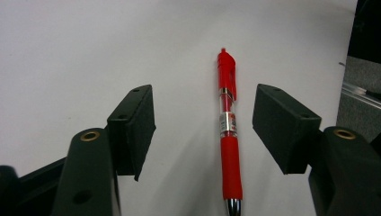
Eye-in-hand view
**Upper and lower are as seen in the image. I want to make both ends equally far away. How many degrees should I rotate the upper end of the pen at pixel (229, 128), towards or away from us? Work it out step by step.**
Ends: upper (225, 48); lower (232, 215)
Axis, lower to upper (right, down, forward): [0.07, -0.83, 0.56]
Result: Turn it towards us by 33°

